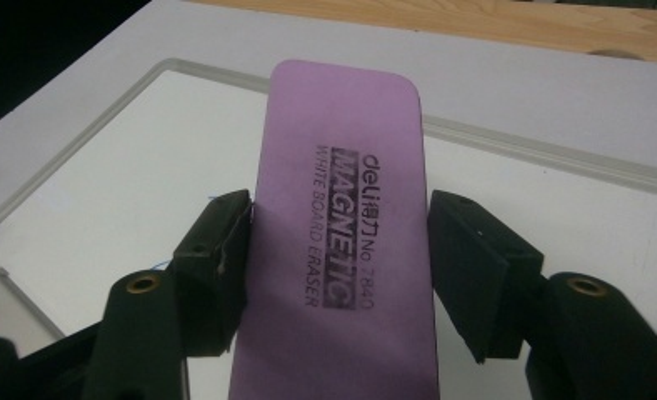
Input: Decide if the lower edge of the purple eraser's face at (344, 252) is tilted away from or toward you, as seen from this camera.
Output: toward me
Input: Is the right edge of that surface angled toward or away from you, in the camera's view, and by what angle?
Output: 8° away from me
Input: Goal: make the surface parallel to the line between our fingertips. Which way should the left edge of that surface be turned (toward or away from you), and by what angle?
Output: turn it 1° away from me
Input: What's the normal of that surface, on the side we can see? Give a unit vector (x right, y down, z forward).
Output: (0.09, -0.36, -0.93)
